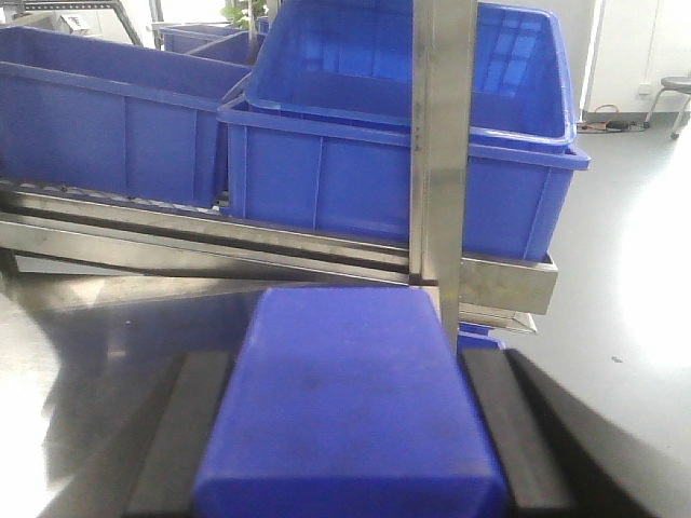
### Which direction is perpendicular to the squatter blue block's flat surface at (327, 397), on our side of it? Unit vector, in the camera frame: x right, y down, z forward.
(-0.05, -0.91, -0.41)

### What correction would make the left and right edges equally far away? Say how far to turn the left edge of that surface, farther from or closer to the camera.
turn it closer to the camera by 6 degrees

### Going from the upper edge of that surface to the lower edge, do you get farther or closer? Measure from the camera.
closer

